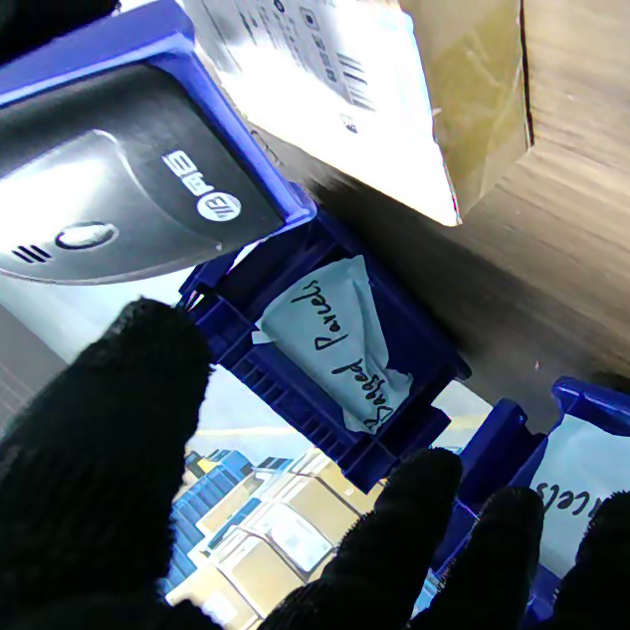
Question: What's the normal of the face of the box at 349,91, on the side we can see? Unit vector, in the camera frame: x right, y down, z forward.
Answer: (-0.69, 0.70, -0.18)

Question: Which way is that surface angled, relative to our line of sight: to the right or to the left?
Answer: To the left.

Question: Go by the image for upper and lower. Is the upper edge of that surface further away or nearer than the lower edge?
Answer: Nearer.

